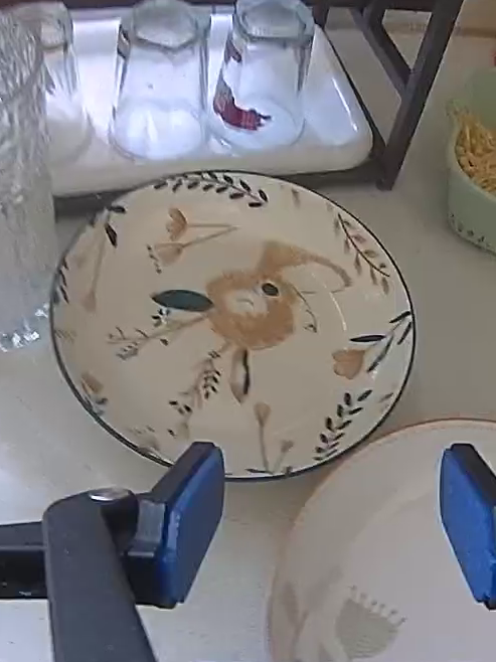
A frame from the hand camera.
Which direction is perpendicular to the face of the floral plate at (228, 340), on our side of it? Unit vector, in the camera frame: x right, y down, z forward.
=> (0.11, -0.53, -0.84)
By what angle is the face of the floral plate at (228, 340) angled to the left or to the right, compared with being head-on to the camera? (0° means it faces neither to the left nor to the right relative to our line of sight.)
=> 6 degrees right
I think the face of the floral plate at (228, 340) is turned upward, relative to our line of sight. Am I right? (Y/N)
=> Y
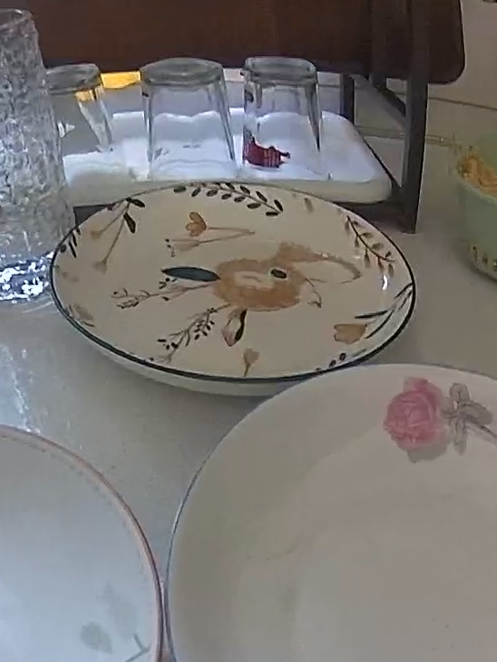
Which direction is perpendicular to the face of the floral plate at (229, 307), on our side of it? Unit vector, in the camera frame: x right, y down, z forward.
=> (0.02, -0.79, -0.61)
